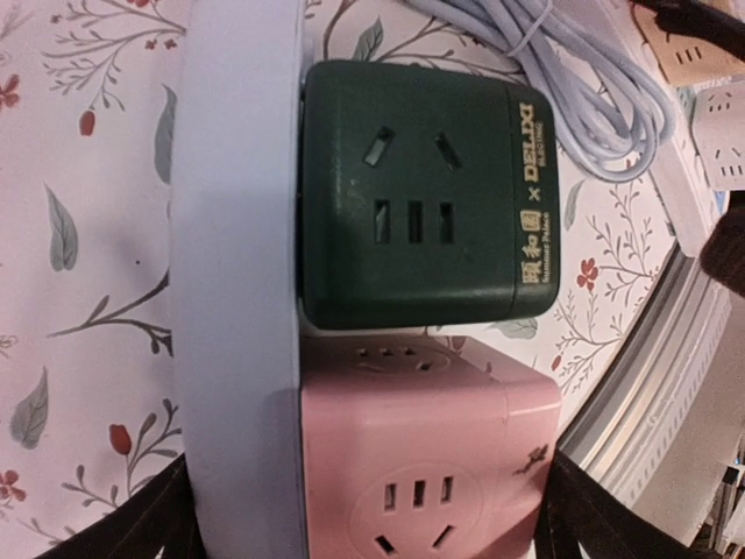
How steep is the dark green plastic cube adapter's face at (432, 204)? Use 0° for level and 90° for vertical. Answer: 16°
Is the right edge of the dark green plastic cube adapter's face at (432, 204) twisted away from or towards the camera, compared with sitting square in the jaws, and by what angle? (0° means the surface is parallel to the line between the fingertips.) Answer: 7° away from the camera
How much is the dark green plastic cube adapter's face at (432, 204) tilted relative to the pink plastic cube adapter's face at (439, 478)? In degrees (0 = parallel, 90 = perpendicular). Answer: 3°
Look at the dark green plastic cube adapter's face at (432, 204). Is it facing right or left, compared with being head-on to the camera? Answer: right
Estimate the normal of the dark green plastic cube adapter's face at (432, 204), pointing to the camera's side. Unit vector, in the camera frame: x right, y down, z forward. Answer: x=0.13, y=0.08, z=-0.99
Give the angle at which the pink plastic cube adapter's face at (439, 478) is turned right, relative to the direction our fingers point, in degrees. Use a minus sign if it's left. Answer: 10
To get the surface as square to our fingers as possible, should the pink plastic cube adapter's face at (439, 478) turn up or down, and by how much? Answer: turn it 24° down
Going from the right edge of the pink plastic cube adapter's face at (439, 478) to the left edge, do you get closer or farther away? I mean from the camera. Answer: closer
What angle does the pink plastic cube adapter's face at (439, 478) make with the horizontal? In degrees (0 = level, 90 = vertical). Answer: 15°
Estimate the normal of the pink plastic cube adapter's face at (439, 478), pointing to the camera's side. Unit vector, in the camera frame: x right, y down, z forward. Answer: x=0.16, y=0.03, z=-0.99
